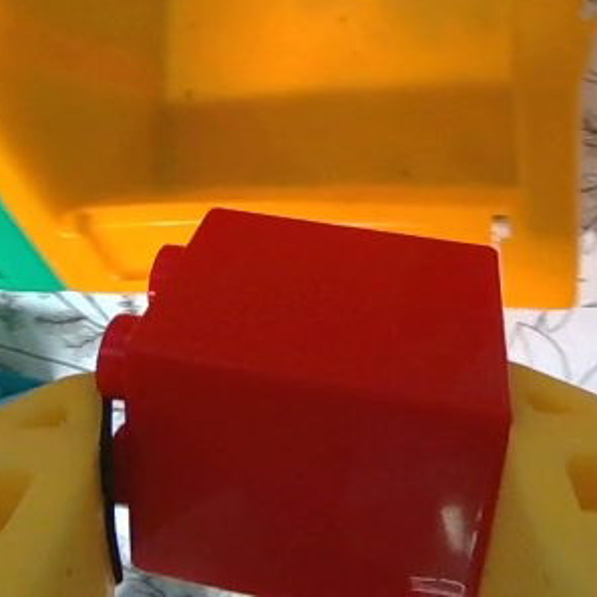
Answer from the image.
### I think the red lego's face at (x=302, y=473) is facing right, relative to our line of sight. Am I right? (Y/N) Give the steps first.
Normal (right, down, forward): x=-0.12, y=0.46, z=-0.88
Result: N

